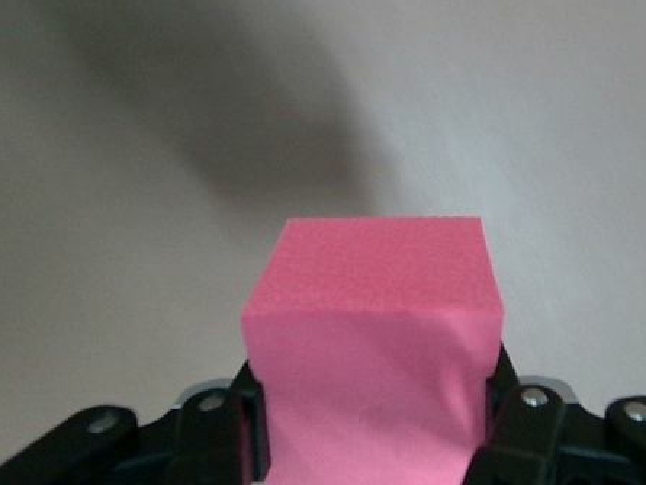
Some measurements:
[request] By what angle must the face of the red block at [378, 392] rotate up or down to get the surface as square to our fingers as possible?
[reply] Turn it up by 5°.
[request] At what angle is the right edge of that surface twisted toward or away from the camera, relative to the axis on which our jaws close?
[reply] Away by 1°.
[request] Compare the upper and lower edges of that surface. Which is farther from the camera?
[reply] Lower.
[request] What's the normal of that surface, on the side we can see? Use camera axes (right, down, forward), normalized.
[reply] [-0.13, 0.38, -0.92]
